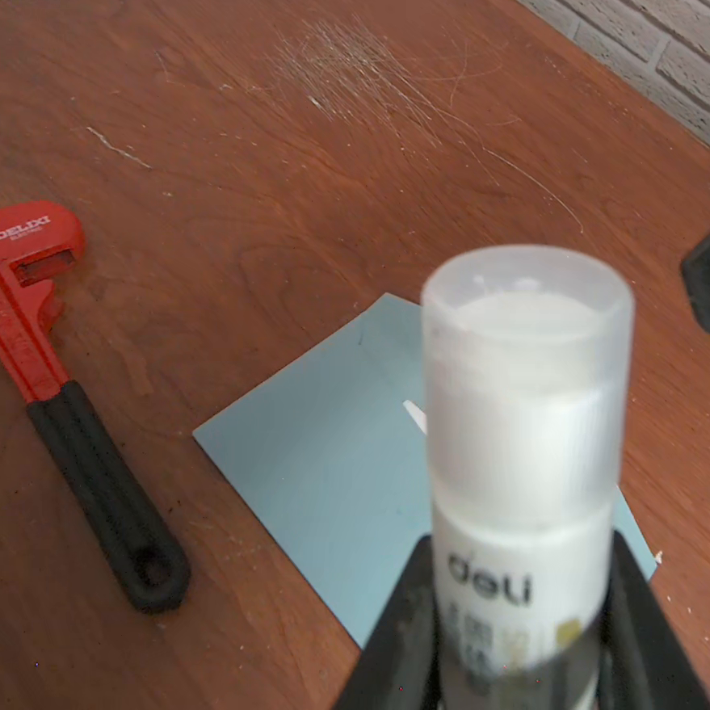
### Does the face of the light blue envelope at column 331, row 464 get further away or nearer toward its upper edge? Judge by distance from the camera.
Further away.

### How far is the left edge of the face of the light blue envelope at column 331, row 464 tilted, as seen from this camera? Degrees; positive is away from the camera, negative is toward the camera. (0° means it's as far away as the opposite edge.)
-3

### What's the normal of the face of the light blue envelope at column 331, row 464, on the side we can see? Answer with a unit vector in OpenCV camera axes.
(0.09, -0.50, -0.86)

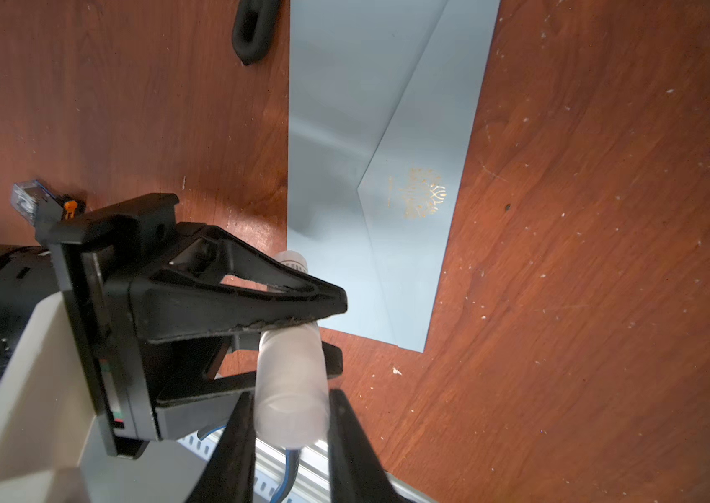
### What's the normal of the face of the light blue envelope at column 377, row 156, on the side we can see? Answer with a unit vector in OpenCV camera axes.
(-0.14, 0.34, -0.93)

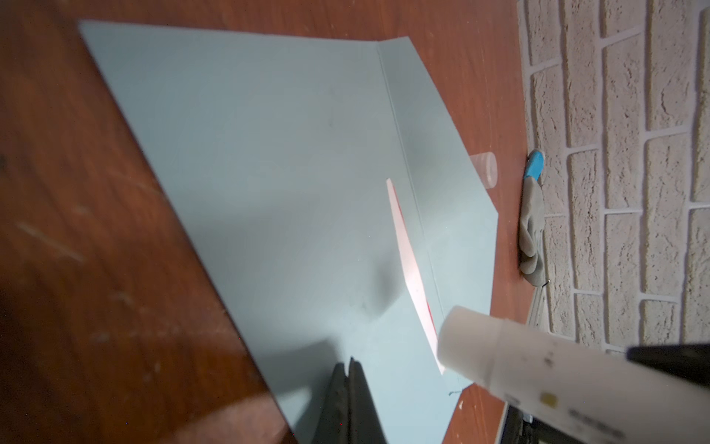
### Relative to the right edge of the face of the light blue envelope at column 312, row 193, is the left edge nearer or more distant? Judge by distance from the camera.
Nearer.

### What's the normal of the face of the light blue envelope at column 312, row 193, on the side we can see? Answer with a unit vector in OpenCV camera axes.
(0.73, -0.05, -0.68)

